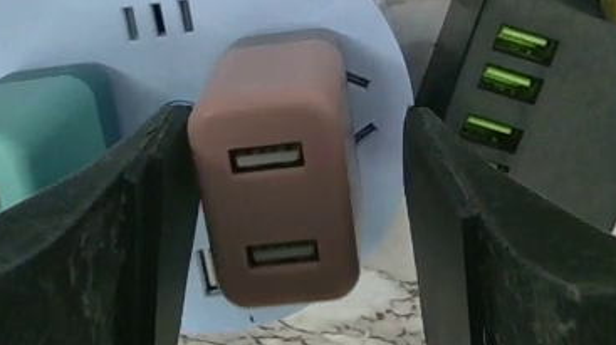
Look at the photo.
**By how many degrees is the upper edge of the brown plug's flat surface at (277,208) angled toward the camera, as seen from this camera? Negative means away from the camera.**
27

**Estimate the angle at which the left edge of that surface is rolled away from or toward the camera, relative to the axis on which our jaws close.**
0 degrees.

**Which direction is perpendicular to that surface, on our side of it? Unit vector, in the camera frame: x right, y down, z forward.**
x=-0.03, y=0.41, z=-0.91

